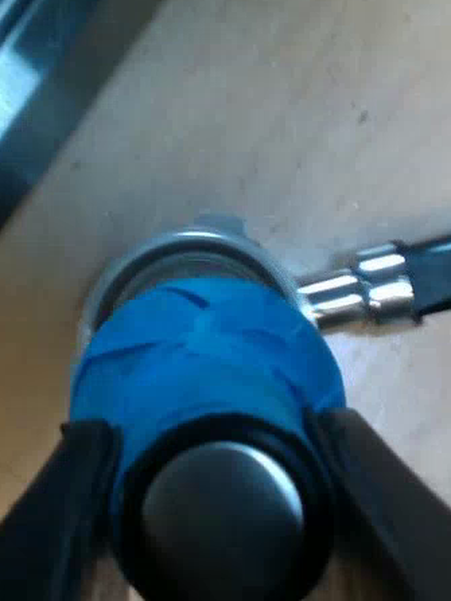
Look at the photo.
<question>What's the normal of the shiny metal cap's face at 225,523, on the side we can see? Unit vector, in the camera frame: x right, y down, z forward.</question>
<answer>x=-0.01, y=0.03, z=-1.00</answer>
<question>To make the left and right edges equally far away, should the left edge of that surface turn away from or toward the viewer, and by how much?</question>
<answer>turn it toward the viewer by 1°</answer>
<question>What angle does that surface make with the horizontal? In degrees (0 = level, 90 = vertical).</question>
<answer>7°</answer>
